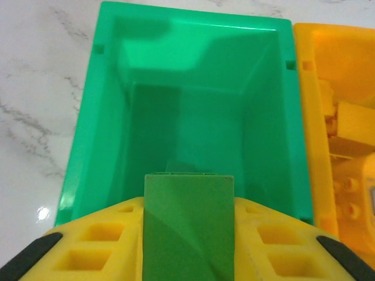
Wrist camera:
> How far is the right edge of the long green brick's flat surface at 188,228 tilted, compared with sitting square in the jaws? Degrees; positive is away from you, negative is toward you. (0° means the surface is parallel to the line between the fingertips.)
2
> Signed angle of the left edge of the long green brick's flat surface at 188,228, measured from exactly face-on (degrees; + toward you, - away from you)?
1
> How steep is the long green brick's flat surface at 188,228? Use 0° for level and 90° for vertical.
10 deg
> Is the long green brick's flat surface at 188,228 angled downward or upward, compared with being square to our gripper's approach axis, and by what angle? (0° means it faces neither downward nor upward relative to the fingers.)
upward by 37 deg
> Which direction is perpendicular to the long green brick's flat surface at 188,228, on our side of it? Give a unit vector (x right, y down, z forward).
x=0.02, y=-0.12, z=-0.99
